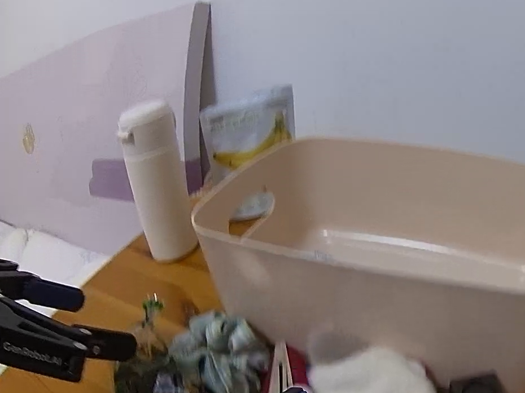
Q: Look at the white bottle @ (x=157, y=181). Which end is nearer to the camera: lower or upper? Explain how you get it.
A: Ends: lower (x=178, y=259); upper (x=143, y=102)
Axis, upper to lower (right, down, forward): (0.14, 0.89, 0.44)
Result: The upper end
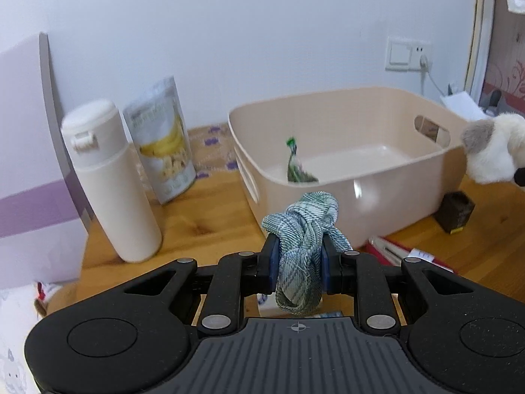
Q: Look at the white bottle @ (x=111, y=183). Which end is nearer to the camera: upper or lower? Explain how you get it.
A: Ends: lower (x=145, y=260); upper (x=88, y=103)
Axis, upper to lower (right, down, forward): (0.03, 0.78, 0.62)
Result: The upper end
